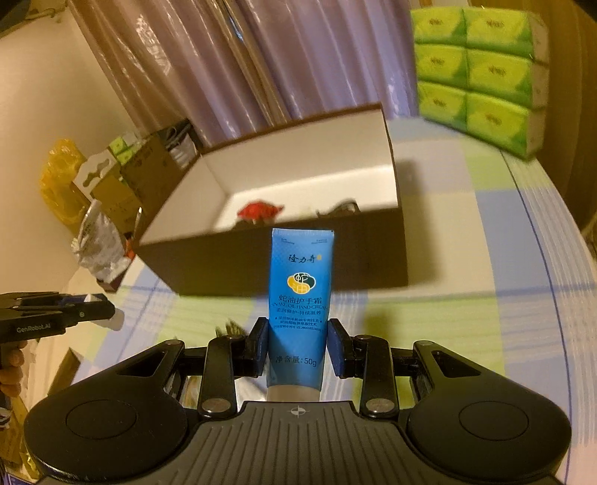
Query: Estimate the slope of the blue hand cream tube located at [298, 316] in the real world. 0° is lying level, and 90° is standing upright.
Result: 34 degrees
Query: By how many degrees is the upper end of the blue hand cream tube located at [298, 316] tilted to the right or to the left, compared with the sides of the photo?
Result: to the right by 1 degree
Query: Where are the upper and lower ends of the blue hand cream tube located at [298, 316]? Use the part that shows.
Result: [299, 229] and [296, 402]
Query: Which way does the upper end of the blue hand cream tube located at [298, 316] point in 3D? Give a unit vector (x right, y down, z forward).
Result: (0.01, -0.99, 0.14)
